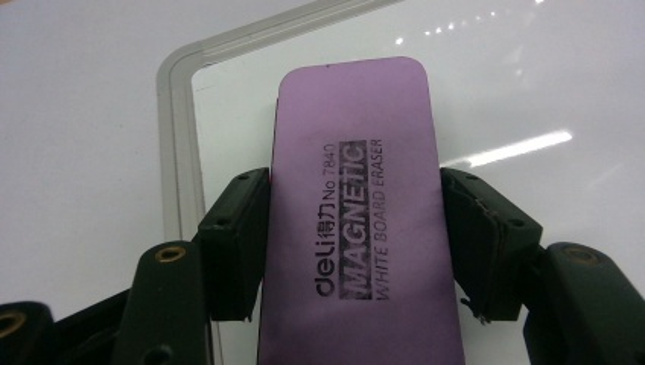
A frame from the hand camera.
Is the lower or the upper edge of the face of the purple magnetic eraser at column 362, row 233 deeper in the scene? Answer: The upper edge.
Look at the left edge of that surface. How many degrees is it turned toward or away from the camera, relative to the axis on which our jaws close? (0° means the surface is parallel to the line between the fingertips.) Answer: Away from the camera by 6°.
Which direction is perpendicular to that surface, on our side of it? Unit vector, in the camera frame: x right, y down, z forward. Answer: [-0.10, -0.35, -0.93]
